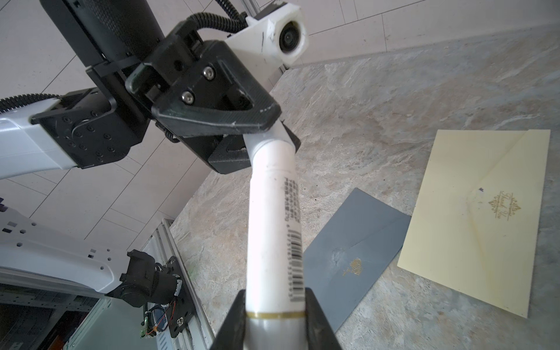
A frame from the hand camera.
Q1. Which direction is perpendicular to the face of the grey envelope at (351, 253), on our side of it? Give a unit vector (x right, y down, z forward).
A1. x=-0.51, y=-0.56, z=-0.65

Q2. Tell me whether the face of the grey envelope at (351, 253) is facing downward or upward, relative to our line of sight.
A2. up

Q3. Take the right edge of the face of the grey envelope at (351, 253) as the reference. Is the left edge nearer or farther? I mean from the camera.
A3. farther

